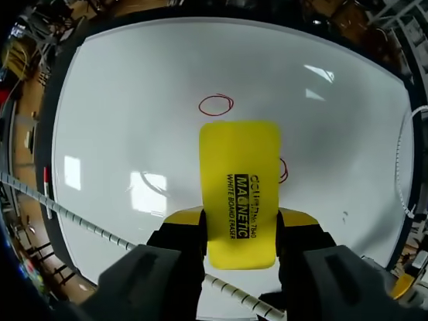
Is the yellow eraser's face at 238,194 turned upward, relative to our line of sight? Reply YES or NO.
NO

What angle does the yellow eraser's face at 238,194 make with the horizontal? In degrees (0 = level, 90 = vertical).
6°

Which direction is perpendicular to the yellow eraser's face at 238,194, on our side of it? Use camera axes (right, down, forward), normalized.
[-0.16, 0.09, -0.98]

